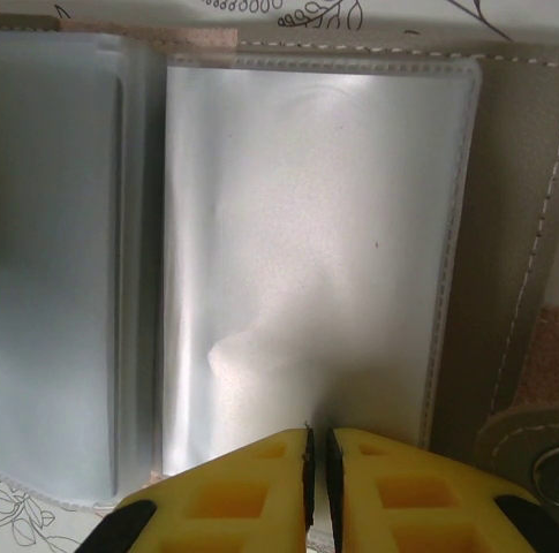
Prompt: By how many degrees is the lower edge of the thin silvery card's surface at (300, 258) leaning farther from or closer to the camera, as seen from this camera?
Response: 14° farther

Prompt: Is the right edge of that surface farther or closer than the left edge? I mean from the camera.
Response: closer

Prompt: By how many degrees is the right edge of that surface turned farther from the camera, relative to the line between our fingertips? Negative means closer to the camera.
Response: -16

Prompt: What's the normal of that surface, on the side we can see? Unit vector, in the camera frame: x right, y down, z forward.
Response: (-0.35, 0.27, -0.90)

